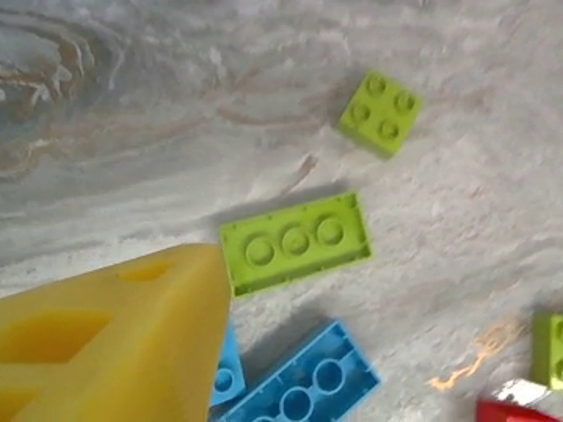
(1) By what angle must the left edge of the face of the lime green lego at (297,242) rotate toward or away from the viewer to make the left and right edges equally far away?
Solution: turn it away from the viewer by 8 degrees
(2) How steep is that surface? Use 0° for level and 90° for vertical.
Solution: 1 degree
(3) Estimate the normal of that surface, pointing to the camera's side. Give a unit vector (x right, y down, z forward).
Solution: x=0.11, y=-0.08, z=-0.99
